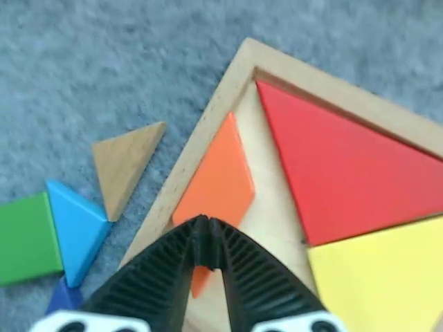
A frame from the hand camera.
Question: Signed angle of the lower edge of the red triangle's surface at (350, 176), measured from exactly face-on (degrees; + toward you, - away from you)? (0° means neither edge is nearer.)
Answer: 2

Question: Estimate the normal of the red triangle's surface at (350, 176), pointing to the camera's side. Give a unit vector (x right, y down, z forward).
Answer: [-0.19, -0.07, -0.98]

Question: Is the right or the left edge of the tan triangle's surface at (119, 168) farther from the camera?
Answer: left

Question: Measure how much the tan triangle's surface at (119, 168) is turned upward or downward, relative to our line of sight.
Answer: 2° up

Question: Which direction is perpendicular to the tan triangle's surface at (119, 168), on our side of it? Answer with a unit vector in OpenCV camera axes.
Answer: [-0.21, -0.03, -0.98]

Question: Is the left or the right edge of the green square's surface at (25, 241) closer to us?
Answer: right

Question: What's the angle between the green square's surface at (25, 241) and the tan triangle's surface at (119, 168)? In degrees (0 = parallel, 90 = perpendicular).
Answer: 4°

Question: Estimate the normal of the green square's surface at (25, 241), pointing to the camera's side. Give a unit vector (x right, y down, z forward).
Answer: [-0.17, -0.08, -0.98]

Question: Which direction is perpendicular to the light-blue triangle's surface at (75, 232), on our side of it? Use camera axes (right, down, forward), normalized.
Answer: [-0.20, -0.05, -0.98]

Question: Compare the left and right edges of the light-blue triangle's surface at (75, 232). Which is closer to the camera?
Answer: right

